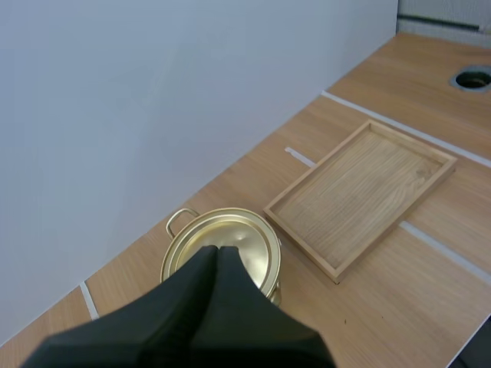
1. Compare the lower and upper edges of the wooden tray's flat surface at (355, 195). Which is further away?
the upper edge
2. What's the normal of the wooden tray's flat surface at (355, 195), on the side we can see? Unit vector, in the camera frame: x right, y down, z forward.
[-0.29, -0.59, -0.75]
